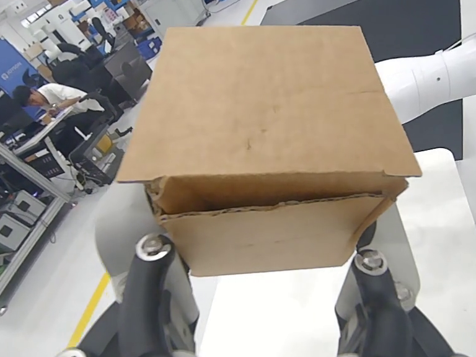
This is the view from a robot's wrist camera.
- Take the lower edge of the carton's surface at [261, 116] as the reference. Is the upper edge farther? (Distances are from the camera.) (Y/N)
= Y
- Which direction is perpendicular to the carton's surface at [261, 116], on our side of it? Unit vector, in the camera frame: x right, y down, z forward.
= x=-0.06, y=-0.57, z=-0.82
